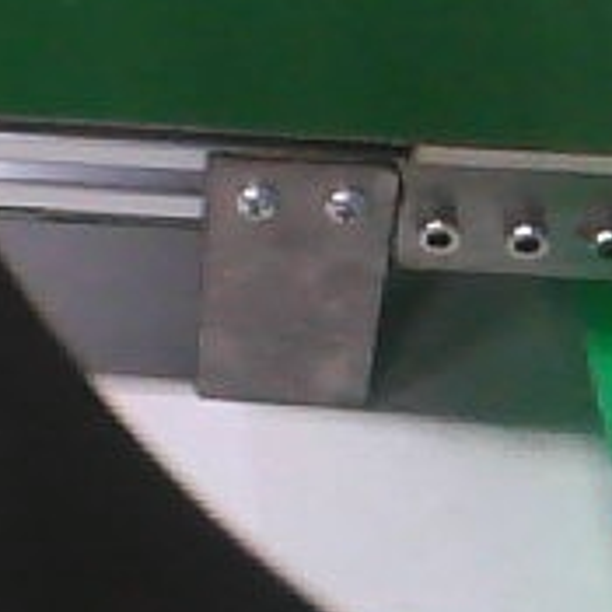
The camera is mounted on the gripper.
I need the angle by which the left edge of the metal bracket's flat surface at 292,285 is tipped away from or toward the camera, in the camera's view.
3° toward the camera.
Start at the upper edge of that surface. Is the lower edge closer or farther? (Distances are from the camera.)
Farther.
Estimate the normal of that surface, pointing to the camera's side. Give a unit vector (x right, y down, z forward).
(0.04, 0.77, -0.64)
